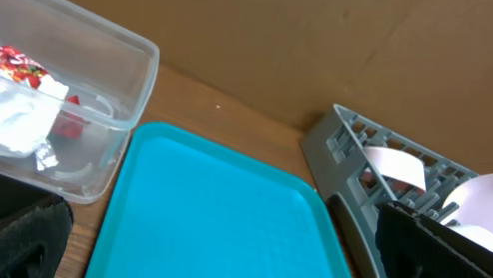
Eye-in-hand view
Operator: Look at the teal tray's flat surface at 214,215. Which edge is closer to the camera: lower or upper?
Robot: lower
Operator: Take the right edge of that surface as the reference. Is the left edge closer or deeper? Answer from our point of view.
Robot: closer
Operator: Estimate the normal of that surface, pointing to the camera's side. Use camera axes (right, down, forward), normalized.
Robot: [0.52, -0.70, -0.50]
